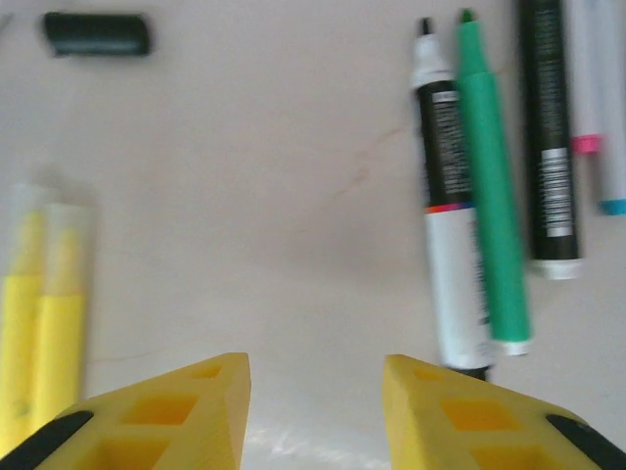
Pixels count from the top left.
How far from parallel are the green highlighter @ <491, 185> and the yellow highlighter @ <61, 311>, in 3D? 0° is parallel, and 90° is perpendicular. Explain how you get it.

Ends: upper <465, 9>; lower <514, 354>
Axis, lower to upper (right, down, forward): x=-0.14, y=-0.99, z=0.00
Other ends: upper <68, 205>; lower <54, 428>
Other axis, lower to upper: x=0.04, y=-1.00, z=0.04
Result: 10°

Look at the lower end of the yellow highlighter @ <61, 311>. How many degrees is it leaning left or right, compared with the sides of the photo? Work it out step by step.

Ends: lower <54, 428>; upper <68, 205>
Result: 4° left

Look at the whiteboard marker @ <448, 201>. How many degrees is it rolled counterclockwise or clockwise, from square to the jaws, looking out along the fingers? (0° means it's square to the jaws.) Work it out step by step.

Ends: upper <427, 18>; lower <468, 379>
Axis, lower to upper (right, down, forward): x=-0.13, y=-0.99, z=-0.05
Fingers: x=0.01, y=-0.45, z=0.89
Result: 8° counterclockwise

